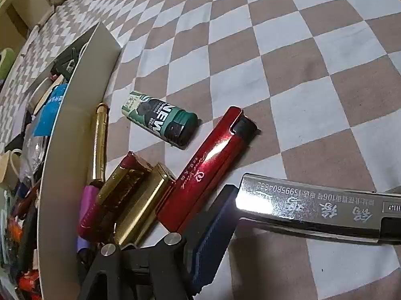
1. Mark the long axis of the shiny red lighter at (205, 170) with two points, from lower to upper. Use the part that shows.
(165, 228) and (248, 115)
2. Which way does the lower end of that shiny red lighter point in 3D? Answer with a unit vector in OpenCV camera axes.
x=-0.62, y=0.78, z=0.03
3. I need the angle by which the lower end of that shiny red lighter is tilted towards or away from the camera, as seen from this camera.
away from the camera by 5 degrees
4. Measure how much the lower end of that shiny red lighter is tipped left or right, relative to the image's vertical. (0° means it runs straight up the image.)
left by 36 degrees
